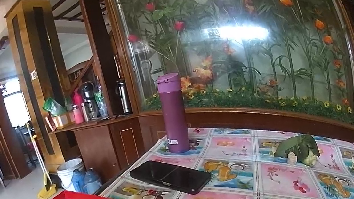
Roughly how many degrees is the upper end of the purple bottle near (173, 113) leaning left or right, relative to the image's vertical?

9° left.

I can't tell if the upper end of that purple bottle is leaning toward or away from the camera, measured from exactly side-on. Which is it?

Toward.

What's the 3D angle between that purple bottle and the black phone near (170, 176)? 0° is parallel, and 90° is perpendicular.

87°.

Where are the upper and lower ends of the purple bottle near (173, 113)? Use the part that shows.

(166, 73) and (179, 153)

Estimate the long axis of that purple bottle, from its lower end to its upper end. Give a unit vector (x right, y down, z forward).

(-0.13, -0.99, -0.08)

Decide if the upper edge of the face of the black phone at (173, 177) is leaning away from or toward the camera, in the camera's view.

Away.

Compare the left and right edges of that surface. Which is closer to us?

Right.

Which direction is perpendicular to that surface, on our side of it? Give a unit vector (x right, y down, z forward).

(-0.11, -0.99, -0.13)

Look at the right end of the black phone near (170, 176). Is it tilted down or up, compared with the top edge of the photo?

Down.

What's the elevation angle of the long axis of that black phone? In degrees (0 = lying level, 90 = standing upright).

1°.

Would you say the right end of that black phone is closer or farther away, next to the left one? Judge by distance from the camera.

Closer.

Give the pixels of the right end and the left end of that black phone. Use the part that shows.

(208, 186) and (130, 167)

